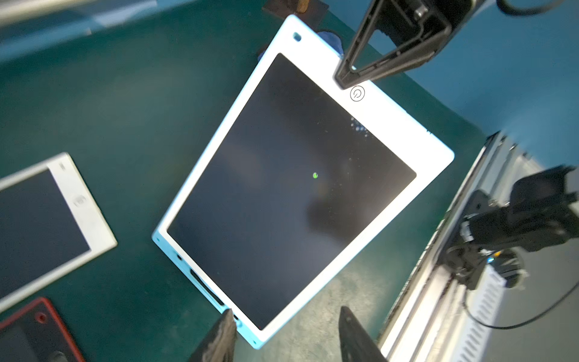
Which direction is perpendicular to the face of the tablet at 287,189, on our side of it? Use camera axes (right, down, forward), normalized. (-0.24, 0.14, -0.96)
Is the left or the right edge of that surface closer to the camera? Right.
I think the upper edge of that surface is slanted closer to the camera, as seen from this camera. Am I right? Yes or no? Yes.
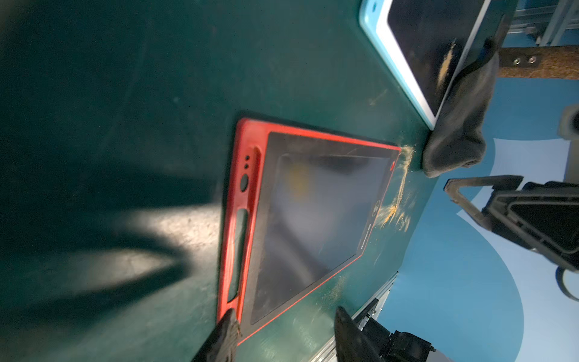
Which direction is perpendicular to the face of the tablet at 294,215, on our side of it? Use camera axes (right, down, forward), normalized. (0.68, 0.36, -0.64)
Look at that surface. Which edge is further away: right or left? Right.
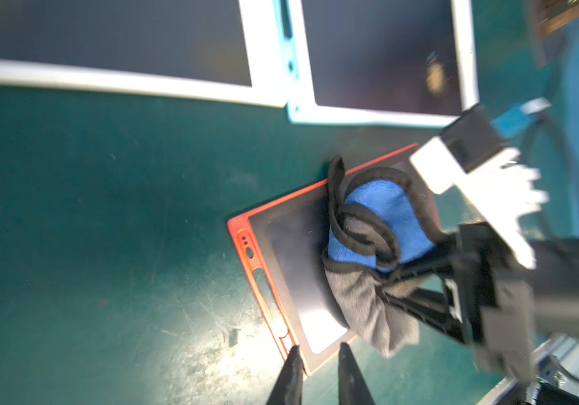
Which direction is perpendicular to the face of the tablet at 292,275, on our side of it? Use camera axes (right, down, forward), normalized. (0.32, -0.04, -0.95)
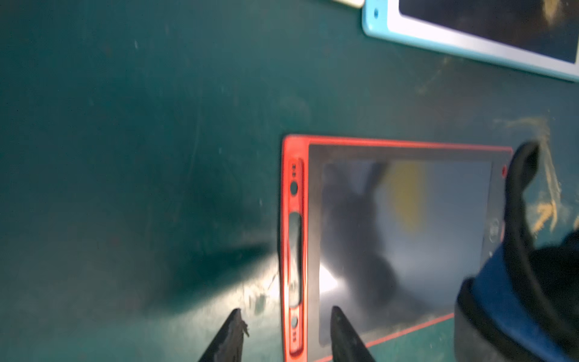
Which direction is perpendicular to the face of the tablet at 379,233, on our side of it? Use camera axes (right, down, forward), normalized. (0.34, 0.08, -0.94)
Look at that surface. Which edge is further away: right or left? Right.
